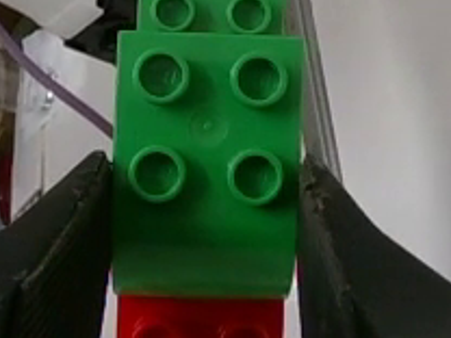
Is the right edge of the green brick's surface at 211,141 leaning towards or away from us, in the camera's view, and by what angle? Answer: 2° away from us
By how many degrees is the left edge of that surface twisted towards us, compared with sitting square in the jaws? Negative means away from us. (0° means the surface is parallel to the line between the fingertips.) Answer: 4
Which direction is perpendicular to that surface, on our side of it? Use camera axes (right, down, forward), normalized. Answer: (0.05, 0.02, -1.00)
